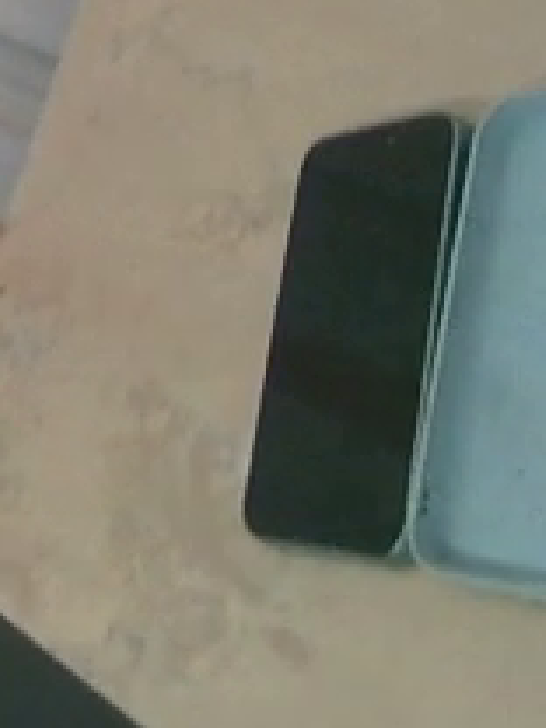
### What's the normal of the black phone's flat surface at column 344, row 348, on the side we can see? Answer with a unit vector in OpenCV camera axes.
x=-0.76, y=-0.32, z=-0.57

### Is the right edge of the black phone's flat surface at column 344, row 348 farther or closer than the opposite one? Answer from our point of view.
closer

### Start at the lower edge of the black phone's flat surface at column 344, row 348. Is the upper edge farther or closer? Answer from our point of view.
farther

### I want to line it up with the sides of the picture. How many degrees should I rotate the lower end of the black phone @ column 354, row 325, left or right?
turn it 9° right

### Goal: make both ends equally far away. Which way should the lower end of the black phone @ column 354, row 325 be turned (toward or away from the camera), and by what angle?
turn it 15° away from the camera

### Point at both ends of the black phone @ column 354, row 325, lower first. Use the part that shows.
column 315, row 556 and column 391, row 104

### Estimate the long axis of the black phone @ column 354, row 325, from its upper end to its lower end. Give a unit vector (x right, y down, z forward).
x=-0.23, y=0.95, z=-0.22

